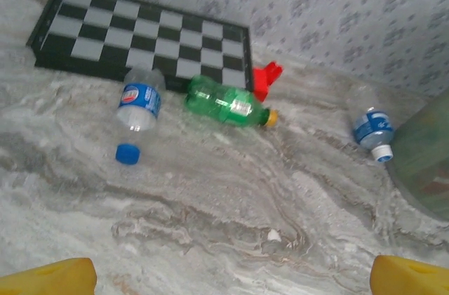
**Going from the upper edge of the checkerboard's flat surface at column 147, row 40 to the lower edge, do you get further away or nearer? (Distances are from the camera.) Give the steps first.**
Normal (right, down, forward): [0.27, -0.52, -0.81]
Result: nearer

